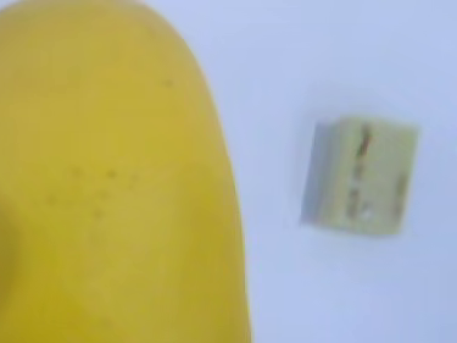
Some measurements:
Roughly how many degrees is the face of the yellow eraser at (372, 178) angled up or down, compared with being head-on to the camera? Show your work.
Normal (right, down, forward): (0.22, -0.10, -0.97)
Result: Up by 5 deg
